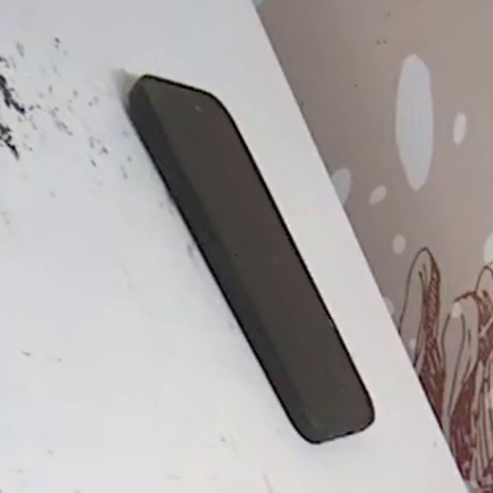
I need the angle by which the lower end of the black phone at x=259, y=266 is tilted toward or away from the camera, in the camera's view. toward by 15 degrees
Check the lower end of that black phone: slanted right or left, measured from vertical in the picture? right
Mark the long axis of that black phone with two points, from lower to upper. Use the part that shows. x=346, y=440 and x=158, y=64
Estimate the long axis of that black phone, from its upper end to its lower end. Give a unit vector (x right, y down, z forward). [0.48, 0.84, -0.26]
